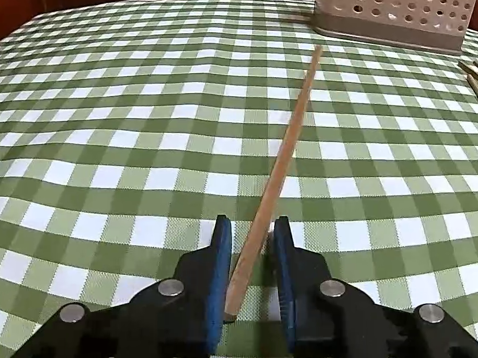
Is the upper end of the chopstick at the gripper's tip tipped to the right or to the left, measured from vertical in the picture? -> right
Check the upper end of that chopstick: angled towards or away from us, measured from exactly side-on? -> away
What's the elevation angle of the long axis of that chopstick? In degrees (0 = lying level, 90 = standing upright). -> 0 deg
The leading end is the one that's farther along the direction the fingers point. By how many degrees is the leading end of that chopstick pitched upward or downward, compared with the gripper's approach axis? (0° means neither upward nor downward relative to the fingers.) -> 25 deg up
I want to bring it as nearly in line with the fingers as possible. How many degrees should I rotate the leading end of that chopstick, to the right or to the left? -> turn it 19 deg left
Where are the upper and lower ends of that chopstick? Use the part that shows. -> (320,45) and (224,321)
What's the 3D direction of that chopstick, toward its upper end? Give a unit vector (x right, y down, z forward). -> x=0.32, y=-0.68, z=0.66
